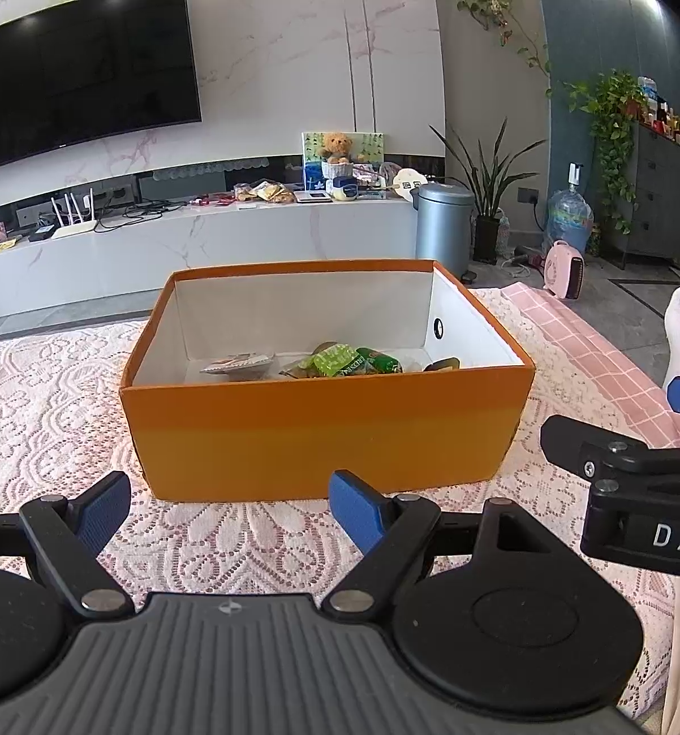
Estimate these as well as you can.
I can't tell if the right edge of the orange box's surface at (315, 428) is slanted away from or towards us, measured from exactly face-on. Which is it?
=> away
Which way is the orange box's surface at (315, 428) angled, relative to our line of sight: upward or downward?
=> down
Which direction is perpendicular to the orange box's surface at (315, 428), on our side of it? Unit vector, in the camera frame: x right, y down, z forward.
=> (0.17, 0.57, -0.81)
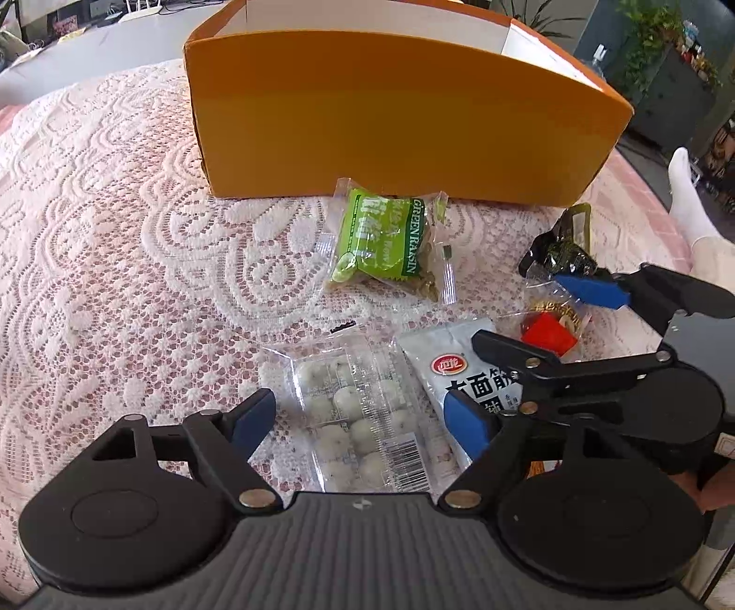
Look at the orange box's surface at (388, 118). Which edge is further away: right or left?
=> right
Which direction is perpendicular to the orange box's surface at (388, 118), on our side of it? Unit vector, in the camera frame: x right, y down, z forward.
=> (0.13, 0.86, -0.49)
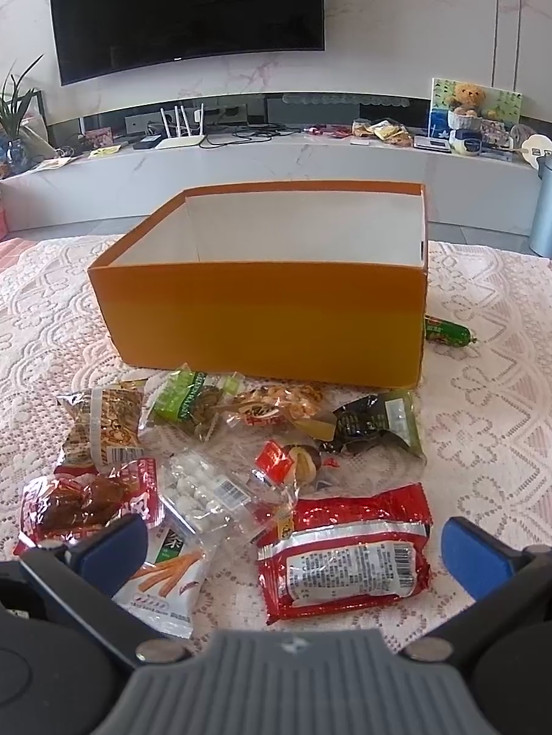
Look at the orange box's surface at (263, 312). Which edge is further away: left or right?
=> left
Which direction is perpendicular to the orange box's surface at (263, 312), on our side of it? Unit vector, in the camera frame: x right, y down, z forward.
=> (-0.27, 0.64, -0.72)
